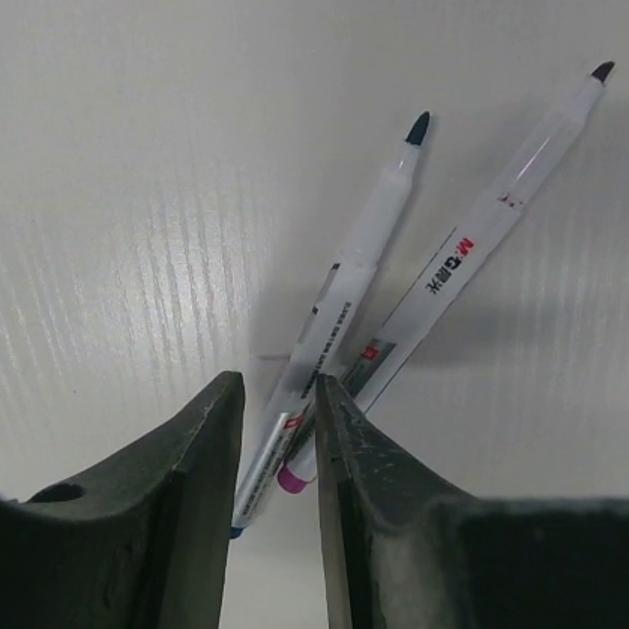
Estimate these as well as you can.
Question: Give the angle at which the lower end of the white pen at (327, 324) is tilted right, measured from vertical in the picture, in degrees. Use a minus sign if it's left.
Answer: -25

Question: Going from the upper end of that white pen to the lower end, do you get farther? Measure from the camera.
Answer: yes

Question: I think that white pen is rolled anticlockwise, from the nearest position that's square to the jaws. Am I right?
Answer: no

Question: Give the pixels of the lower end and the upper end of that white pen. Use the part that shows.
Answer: (227, 535) and (427, 112)

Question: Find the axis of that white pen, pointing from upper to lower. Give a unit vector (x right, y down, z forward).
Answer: (-0.39, 0.84, 0.38)

